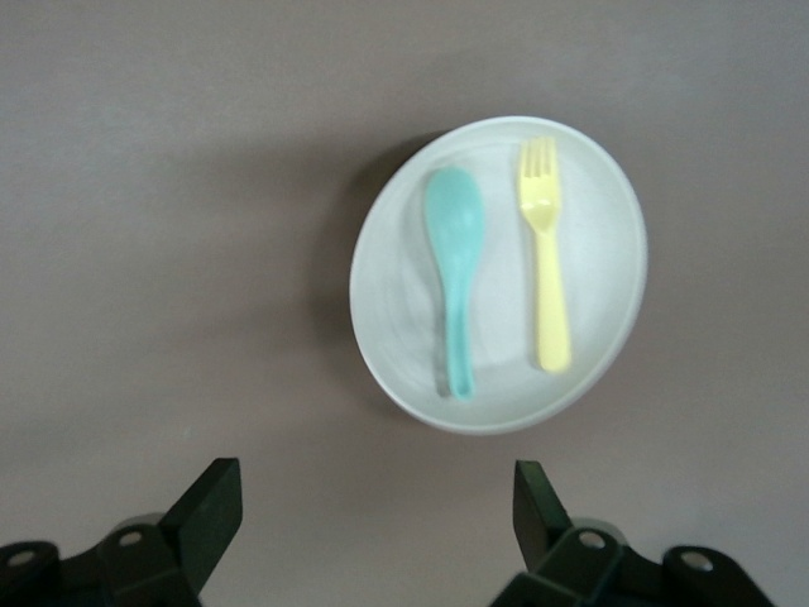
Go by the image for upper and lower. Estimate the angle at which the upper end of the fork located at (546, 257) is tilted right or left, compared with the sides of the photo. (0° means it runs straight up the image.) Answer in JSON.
{"direction": "left", "degrees": 6}
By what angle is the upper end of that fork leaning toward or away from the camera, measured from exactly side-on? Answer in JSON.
{"direction": "toward", "degrees": 15}
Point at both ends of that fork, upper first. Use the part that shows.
(534, 138) and (557, 372)
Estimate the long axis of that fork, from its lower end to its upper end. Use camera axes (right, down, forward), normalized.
x=-0.18, y=-0.94, z=-0.30
